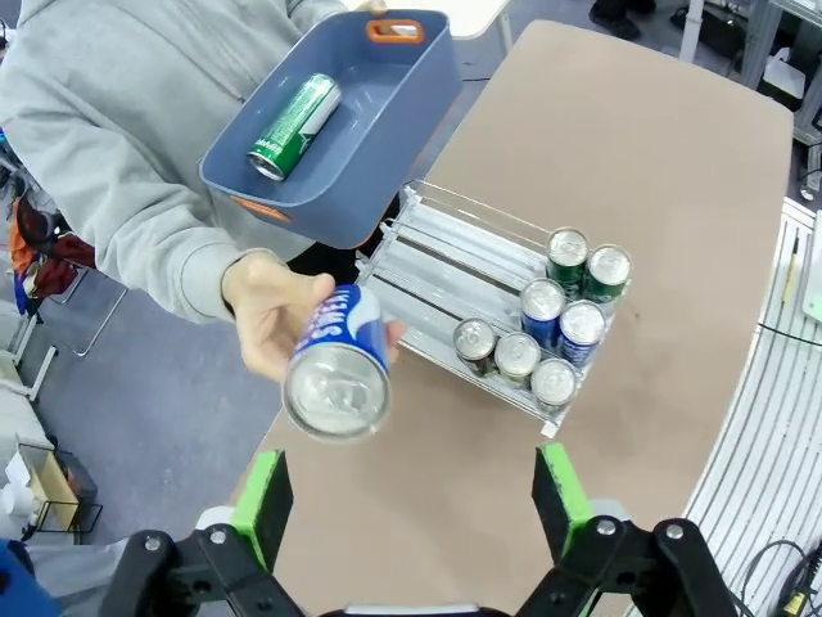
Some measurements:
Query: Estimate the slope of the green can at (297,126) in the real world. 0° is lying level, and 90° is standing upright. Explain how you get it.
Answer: Ends: upper (332,79); lower (263,175)
Axis, lower to upper (right, down, forward): (0.46, -0.87, 0.16)
Up: (-0.25, -0.32, -0.91)
Result: 1°
